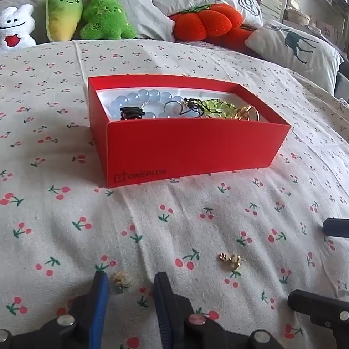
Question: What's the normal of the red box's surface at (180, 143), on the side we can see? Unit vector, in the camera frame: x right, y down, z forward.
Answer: x=0.39, y=0.66, z=-0.64

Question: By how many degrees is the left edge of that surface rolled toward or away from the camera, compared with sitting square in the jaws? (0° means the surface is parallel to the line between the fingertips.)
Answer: 16° toward the camera

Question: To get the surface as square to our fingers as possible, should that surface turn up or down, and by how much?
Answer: turn it 40° up

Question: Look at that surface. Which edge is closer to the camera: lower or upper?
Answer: the upper edge

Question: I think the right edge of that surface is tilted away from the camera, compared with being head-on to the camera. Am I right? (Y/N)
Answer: Y

